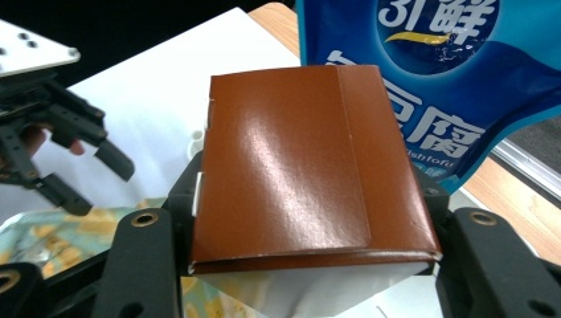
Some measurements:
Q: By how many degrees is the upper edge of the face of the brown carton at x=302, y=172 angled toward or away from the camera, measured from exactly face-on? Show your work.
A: Normal (right, down, forward): [-0.03, -0.53, -0.85]
Result: away by 29°
